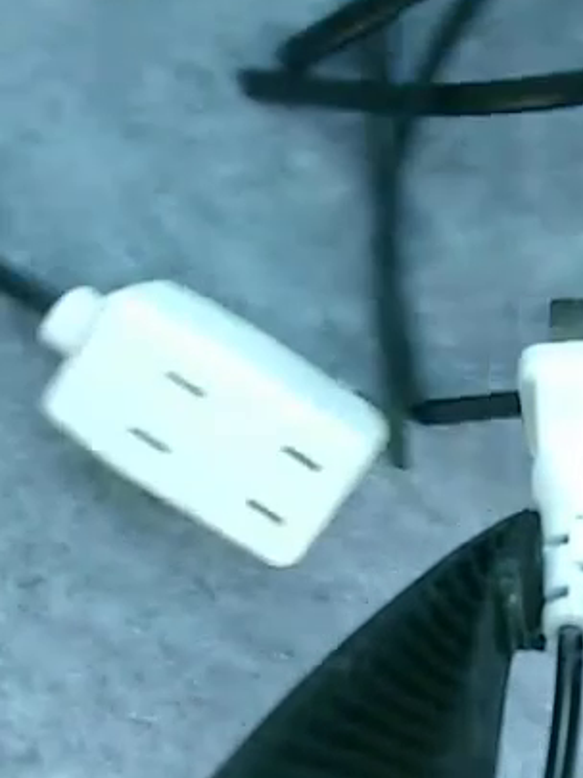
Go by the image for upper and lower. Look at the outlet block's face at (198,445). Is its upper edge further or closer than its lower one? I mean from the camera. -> closer
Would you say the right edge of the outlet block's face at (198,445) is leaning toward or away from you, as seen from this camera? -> toward
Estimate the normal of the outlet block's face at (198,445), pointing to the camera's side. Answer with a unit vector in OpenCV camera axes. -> [-0.28, 0.18, -0.94]
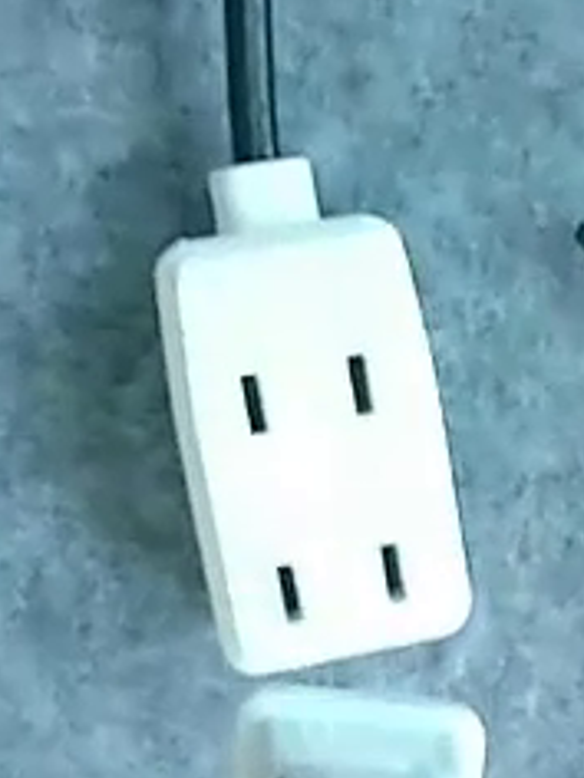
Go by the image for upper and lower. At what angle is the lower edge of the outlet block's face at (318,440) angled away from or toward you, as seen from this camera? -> 3 degrees away
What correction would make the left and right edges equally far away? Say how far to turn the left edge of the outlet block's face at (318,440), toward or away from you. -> turn it 4 degrees away from me
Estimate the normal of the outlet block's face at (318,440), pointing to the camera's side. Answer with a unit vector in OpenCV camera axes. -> [0.06, 0.02, -1.00]
